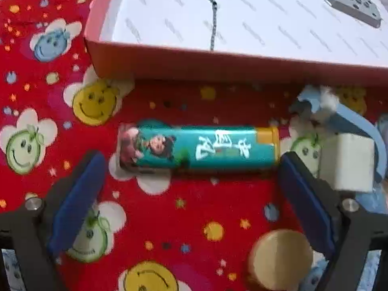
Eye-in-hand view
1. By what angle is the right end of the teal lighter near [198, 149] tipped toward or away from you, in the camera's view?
away by 4 degrees
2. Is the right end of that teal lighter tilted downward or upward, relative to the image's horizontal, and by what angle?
down by 1 degree
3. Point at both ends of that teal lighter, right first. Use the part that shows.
[279, 148] and [117, 145]
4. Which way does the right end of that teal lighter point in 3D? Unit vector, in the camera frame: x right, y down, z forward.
x=1.00, y=0.02, z=0.04
